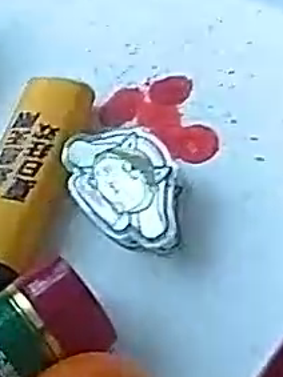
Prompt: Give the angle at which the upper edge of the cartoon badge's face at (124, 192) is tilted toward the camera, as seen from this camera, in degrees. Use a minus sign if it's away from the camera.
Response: -24

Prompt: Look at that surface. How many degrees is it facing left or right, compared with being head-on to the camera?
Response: Left by 20 degrees

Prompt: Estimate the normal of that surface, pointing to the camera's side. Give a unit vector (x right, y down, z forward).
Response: x=-0.30, y=-0.38, z=-0.87

